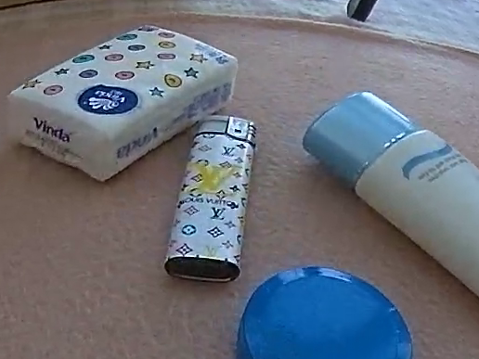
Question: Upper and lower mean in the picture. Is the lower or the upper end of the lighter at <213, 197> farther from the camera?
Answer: the upper end

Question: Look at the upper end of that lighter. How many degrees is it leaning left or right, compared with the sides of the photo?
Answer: right by 10°

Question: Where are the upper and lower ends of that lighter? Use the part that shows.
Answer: <228, 116> and <200, 280>

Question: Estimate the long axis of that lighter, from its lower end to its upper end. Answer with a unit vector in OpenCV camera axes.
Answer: [0.06, -0.62, 0.78]

